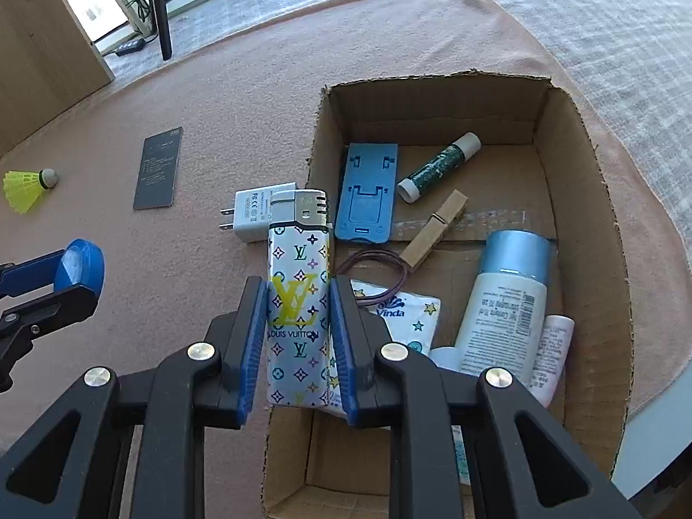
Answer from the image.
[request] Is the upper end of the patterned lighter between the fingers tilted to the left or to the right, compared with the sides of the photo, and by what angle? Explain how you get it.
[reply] Ends: upper (299, 189); lower (294, 407)
Result: To the right by 2°
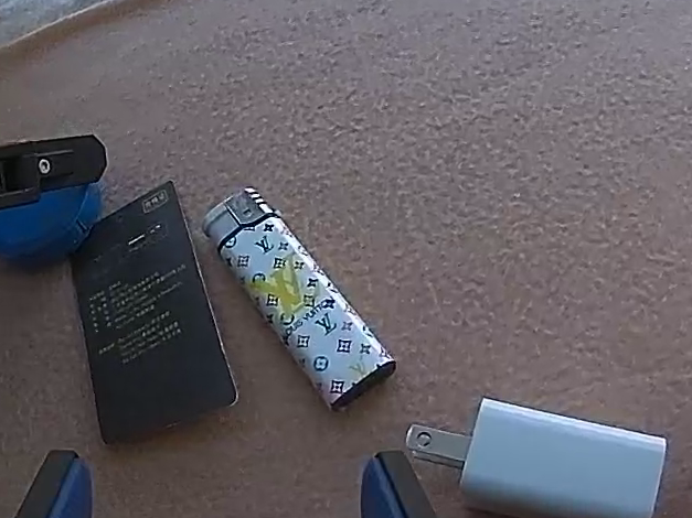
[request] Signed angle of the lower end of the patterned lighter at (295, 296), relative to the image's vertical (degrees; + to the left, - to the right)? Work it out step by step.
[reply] Ends: lower (367, 393); upper (223, 201)
Result: -37
